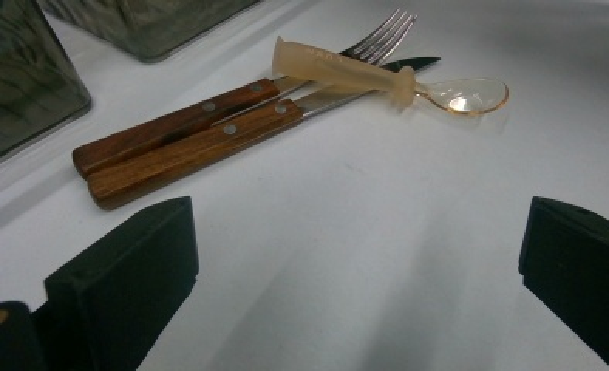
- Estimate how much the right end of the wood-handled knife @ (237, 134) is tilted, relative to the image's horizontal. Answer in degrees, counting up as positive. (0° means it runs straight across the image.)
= 22
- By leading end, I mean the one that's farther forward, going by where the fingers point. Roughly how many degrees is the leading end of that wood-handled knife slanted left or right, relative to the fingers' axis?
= 53° right
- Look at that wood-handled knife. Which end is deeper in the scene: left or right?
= the right end
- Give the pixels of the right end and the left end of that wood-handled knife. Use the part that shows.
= (365, 82) and (91, 194)
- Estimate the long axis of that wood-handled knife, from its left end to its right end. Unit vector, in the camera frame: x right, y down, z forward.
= (0.80, -0.44, 0.41)
